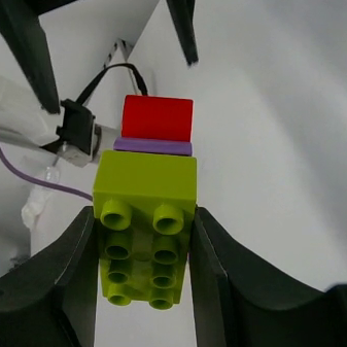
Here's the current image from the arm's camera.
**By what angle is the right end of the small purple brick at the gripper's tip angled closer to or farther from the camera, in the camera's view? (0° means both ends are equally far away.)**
Closer by 5°.

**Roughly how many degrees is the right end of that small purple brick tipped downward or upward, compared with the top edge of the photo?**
Down by 4°.

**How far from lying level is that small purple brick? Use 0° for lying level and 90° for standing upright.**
55°.

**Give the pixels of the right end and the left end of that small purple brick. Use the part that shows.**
(192, 149) and (114, 143)

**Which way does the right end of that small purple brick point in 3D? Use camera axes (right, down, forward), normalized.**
[1.00, 0.08, -0.03]

